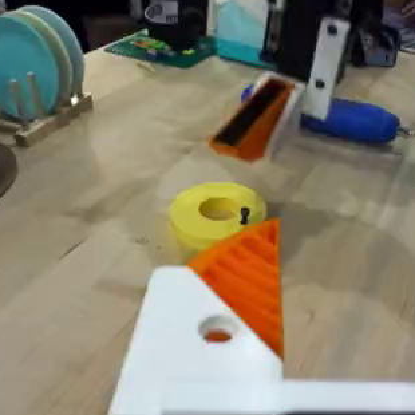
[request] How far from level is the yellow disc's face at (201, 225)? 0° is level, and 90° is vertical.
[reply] 1 degree
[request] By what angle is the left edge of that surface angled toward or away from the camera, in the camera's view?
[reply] away by 4 degrees
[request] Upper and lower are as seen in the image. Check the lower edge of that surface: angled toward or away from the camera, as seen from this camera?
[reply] toward
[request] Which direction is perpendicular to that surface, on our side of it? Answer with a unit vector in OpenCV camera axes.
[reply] (-0.04, -0.80, -0.59)
